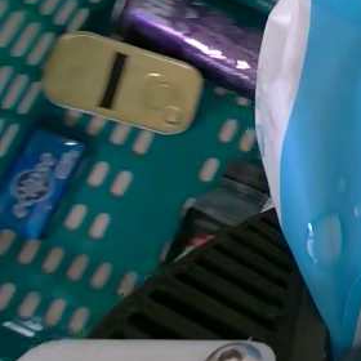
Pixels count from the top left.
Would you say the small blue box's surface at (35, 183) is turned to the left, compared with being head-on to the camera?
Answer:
Yes.
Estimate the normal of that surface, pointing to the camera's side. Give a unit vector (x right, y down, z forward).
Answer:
x=-0.16, y=-0.03, z=-0.99
